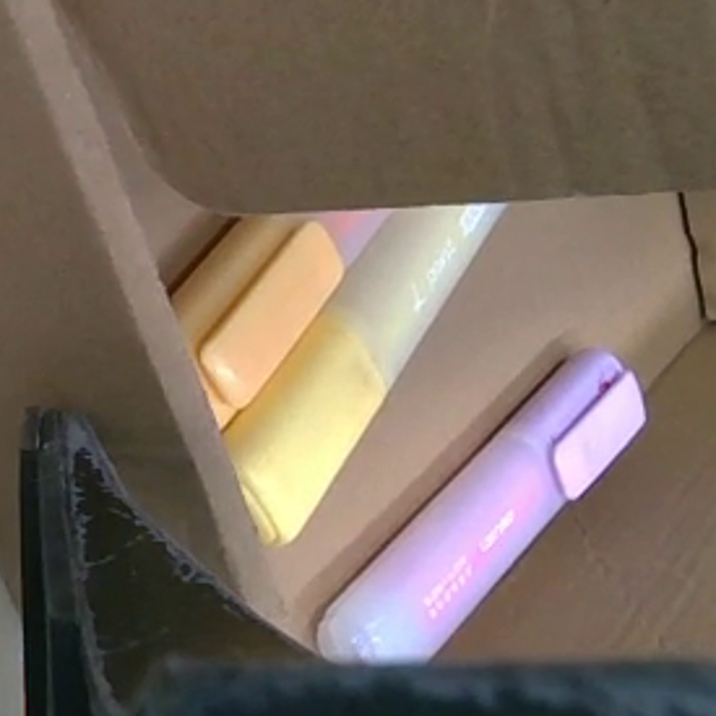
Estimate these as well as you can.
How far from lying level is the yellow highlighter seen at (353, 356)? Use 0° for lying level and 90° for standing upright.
2°
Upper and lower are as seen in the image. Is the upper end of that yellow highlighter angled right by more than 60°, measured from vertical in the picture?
nope
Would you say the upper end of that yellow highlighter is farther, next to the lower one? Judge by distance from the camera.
yep
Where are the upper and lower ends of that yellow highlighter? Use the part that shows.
(471, 188) and (236, 520)
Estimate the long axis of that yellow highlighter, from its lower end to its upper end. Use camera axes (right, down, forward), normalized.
[0.46, -0.66, 0.60]
